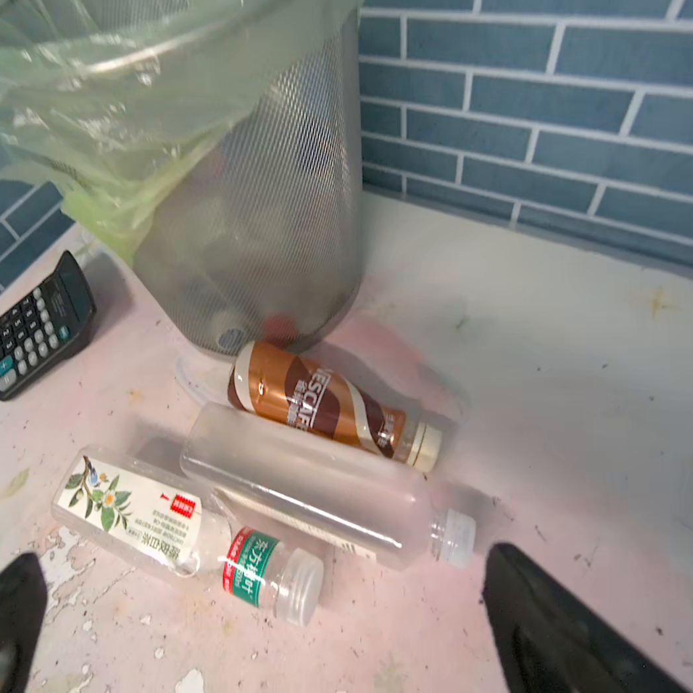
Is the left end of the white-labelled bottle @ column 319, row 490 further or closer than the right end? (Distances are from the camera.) Further.
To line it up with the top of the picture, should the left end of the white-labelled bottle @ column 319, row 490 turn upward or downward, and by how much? Turn it down by 23 deg.
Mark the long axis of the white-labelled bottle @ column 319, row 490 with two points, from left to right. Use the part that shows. column 188, row 435 and column 472, row 553
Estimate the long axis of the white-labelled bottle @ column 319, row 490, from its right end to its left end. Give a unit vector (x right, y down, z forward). (-0.95, -0.24, 0.22)
